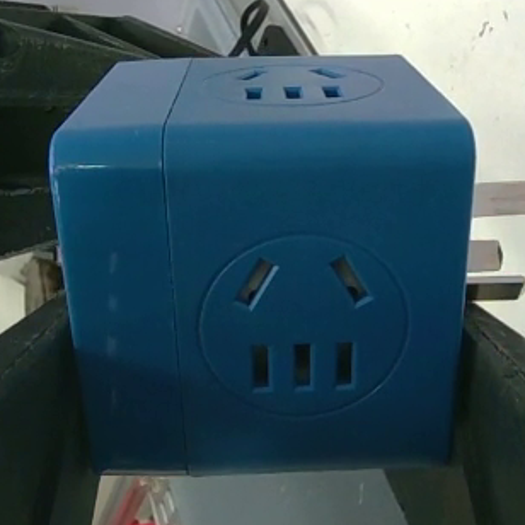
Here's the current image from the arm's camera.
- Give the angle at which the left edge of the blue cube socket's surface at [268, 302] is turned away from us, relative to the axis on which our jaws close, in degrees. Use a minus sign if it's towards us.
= -2
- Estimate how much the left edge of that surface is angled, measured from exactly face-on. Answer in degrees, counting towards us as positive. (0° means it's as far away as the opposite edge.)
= 1
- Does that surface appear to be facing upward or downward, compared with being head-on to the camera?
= down
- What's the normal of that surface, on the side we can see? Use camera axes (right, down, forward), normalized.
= (0.01, 0.39, -0.92)
